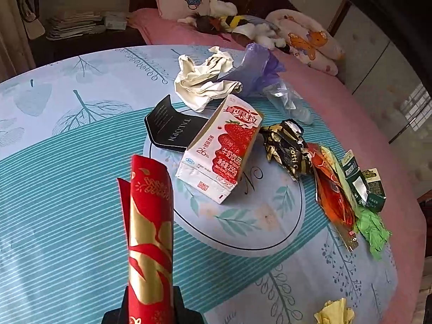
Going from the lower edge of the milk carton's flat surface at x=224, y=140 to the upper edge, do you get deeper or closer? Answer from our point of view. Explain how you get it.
Normal (right, down, forward): [0.38, -0.60, -0.71]
Result: deeper

